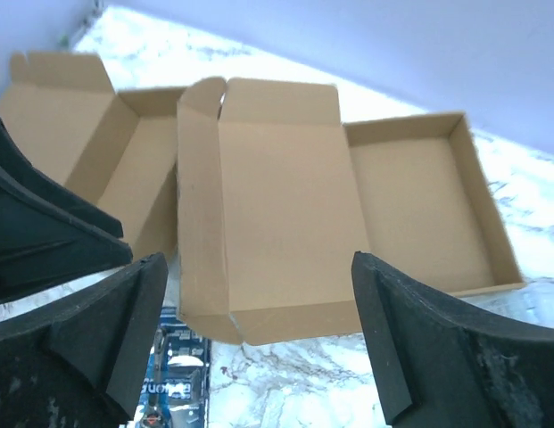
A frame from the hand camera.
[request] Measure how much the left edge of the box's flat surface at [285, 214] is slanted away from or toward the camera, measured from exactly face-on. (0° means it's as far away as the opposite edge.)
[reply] toward by 18 deg
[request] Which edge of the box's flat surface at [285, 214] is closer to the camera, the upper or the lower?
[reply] lower
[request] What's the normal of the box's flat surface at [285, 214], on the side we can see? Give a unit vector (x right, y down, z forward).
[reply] x=0.27, y=-0.34, z=-0.90
